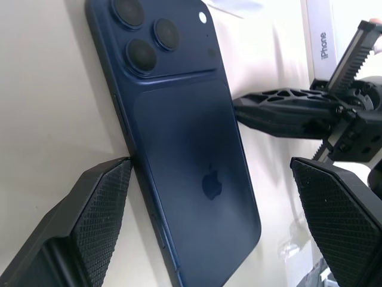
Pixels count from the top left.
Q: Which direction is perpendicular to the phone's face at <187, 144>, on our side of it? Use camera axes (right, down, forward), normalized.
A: [0.70, -0.04, -0.71]
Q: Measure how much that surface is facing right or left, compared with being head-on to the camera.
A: 43° right
